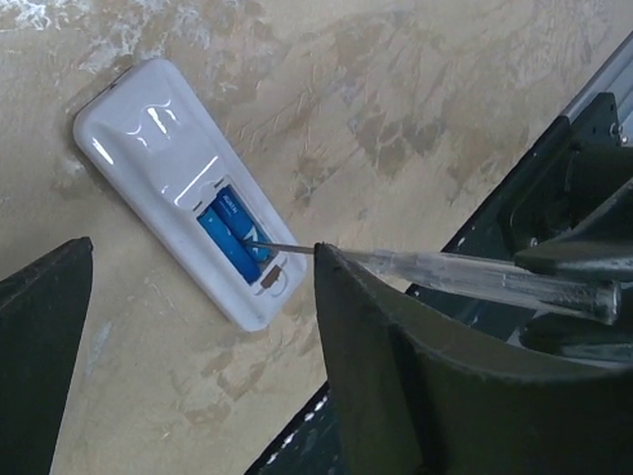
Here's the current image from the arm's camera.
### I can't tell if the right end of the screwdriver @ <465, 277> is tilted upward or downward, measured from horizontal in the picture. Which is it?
down

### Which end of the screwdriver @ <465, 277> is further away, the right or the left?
the left end

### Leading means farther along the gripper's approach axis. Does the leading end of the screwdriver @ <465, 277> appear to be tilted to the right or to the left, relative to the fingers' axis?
left

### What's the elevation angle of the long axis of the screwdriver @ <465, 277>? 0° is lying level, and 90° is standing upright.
80°

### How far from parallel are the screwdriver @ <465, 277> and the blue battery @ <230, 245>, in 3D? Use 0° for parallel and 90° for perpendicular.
85°

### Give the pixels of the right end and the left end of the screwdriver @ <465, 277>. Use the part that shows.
<620, 307> and <340, 253>

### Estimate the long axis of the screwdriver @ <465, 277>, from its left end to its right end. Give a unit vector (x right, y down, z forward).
[0.80, 0.13, -0.58]

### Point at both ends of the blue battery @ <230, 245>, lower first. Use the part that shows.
<257, 280> and <203, 212>

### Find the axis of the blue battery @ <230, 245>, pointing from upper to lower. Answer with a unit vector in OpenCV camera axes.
[0.44, 0.67, 0.61]

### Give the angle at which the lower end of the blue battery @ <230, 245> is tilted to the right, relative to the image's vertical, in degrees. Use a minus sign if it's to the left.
38

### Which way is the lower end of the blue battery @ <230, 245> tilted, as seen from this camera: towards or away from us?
away

